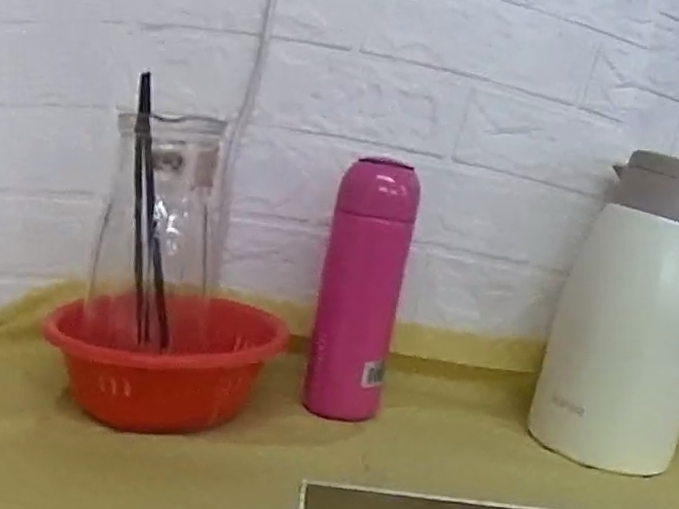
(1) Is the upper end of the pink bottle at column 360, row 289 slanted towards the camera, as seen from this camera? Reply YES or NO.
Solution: YES
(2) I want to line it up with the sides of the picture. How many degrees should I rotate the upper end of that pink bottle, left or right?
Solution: turn it left by 11°
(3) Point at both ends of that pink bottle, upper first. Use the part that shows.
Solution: column 388, row 159 and column 339, row 420
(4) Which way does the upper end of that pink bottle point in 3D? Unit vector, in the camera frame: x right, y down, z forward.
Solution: x=0.17, y=-0.98, z=-0.11
